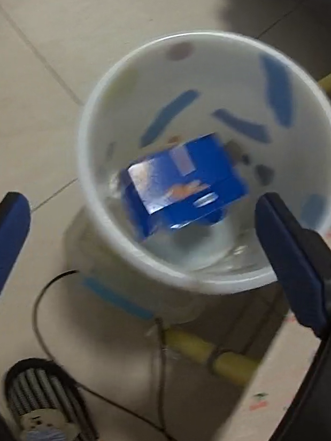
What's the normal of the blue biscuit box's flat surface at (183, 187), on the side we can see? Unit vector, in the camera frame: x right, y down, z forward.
x=0.09, y=-0.19, z=-0.98
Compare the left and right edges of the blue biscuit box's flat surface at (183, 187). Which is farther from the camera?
The right edge
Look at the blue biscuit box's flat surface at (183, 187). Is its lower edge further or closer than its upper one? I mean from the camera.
Closer
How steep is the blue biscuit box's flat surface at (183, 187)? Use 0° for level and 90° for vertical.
3 deg
